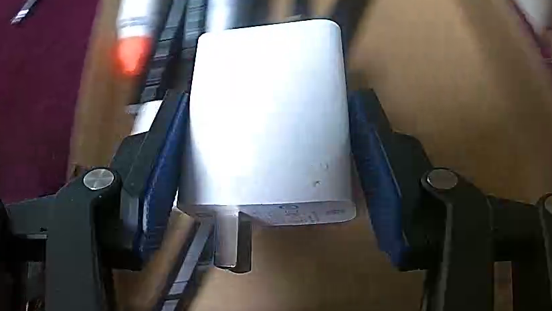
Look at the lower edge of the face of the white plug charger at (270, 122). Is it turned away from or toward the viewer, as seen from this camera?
Toward the viewer.
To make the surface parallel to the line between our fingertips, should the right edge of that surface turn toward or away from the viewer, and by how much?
Turn it away from the viewer by 9 deg.
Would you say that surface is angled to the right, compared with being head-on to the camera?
Nope.
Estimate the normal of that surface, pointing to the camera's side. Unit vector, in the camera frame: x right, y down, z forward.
[-0.13, -0.25, -0.96]
